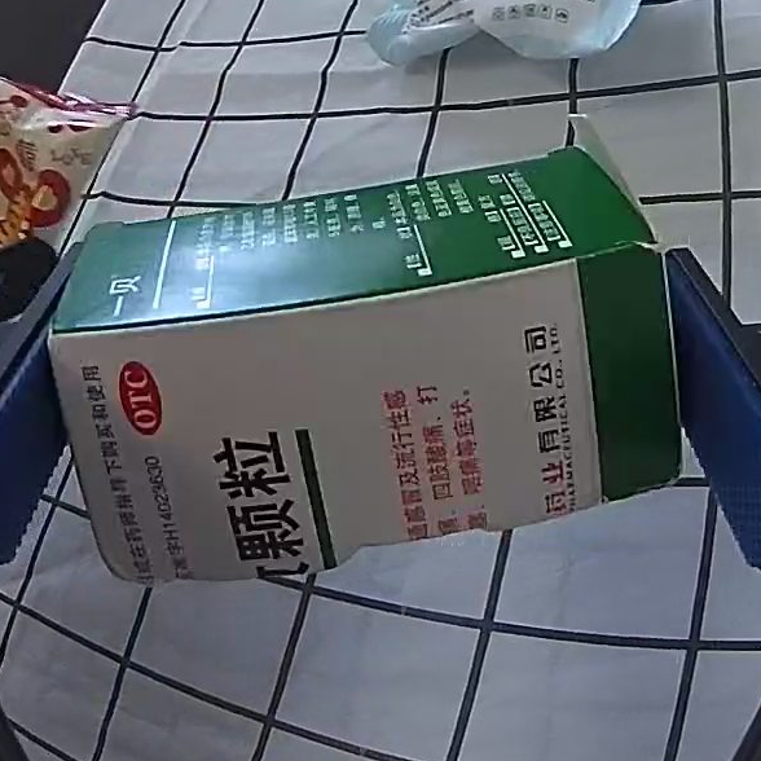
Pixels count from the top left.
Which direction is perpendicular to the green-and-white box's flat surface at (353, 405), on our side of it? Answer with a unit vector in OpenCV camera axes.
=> x=0.05, y=0.28, z=-0.96
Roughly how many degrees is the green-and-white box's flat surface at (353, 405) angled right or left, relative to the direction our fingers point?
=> 3 degrees right
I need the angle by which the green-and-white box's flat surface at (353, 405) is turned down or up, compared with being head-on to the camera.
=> 18 degrees down
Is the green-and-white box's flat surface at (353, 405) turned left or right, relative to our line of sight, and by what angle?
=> 1 degree right
